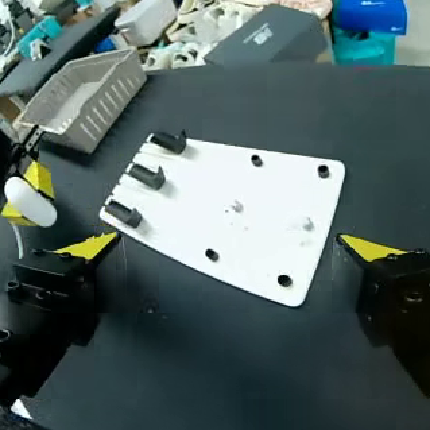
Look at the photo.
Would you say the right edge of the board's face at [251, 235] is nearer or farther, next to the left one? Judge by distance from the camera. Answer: Nearer.
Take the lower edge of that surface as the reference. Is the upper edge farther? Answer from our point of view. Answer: Yes.
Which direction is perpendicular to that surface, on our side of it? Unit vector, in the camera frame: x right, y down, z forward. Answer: x=-0.40, y=-0.42, z=-0.82
